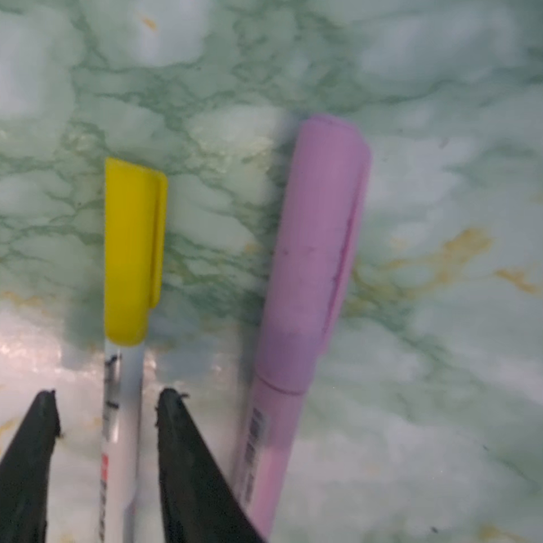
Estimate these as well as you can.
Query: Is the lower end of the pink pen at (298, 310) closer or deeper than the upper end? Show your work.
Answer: Ends: lower (248, 526); upper (343, 117)
Axis, upper to lower (right, down, forward): (-0.22, 0.91, 0.36)
Result: deeper
